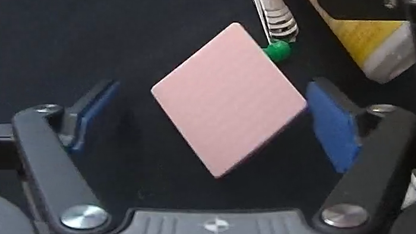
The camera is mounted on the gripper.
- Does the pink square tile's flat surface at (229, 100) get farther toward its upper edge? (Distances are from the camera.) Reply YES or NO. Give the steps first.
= Normal (right, down, forward): (-0.23, -0.15, -0.96)
Result: YES
